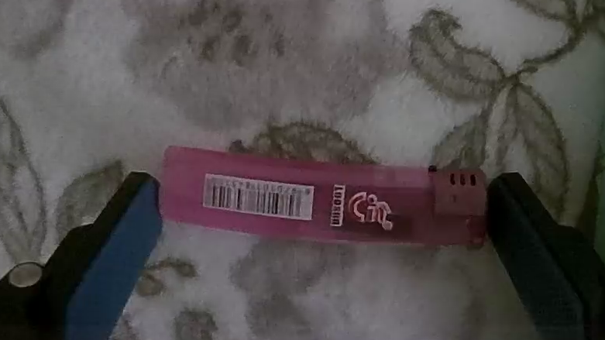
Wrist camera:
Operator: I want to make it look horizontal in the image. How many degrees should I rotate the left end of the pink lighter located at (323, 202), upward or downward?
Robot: Turn it 6° downward.
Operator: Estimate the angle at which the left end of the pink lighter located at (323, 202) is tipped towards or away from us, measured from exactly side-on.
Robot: 2° away from us.
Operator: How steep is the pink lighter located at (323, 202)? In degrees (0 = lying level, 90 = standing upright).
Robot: 0°.
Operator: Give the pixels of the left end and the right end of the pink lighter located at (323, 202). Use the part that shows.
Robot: (160, 180) and (486, 212)
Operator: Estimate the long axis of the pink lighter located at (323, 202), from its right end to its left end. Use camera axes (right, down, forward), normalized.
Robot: (-0.99, -0.10, 0.08)
